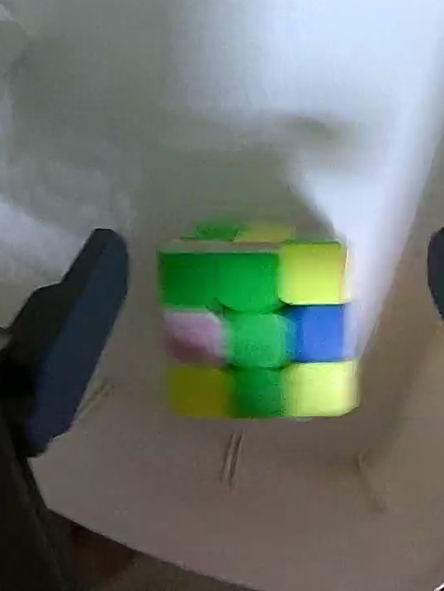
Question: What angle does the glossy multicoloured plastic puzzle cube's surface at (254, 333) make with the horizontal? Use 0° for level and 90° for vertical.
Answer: 2°

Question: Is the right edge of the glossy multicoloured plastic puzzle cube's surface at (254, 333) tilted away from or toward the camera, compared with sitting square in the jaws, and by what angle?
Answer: toward the camera by 1°

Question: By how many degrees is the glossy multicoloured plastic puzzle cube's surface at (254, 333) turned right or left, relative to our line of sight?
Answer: left by 3°

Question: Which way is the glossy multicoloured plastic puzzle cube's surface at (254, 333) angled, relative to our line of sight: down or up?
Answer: down

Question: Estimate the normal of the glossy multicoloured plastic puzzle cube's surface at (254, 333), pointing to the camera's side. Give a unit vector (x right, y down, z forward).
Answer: [-0.12, 0.16, -0.98]

